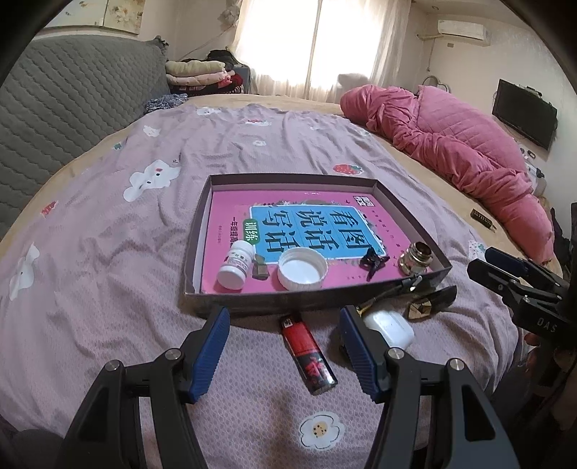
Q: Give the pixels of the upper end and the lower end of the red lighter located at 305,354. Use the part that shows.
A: 287,315 and 325,392
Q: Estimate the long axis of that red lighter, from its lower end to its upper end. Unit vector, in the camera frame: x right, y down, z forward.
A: (-0.38, -0.57, 0.73)
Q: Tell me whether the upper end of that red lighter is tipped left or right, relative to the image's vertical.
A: left
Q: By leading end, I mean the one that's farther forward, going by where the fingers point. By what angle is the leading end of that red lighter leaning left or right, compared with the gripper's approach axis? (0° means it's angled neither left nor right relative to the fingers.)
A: 24 degrees left
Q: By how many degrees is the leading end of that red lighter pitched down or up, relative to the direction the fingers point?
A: 27 degrees up
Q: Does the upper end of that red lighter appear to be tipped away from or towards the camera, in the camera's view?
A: away
